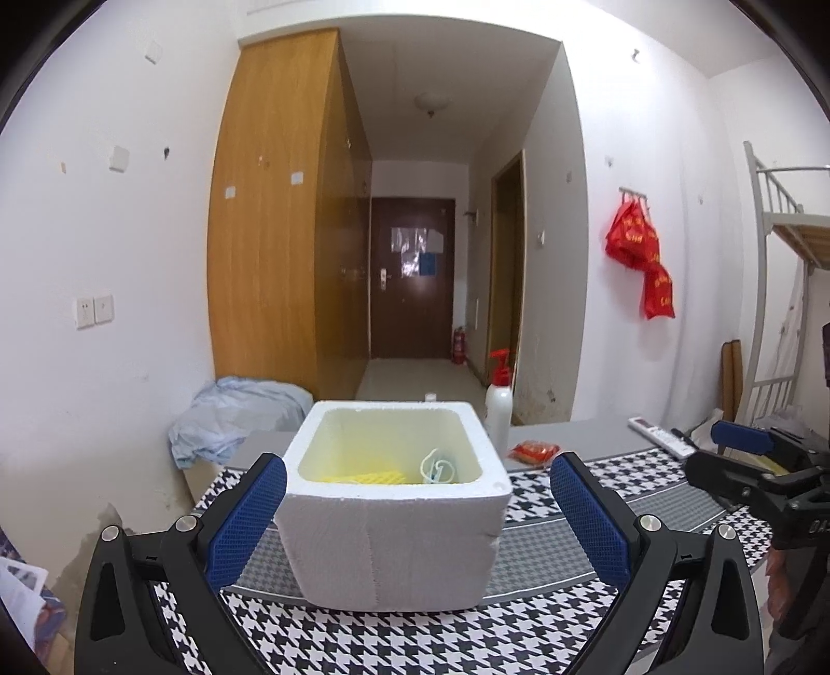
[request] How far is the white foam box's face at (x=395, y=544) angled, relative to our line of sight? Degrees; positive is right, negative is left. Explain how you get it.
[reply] Normal (right, down, forward): (0.05, 0.19, -0.98)
Result: 0
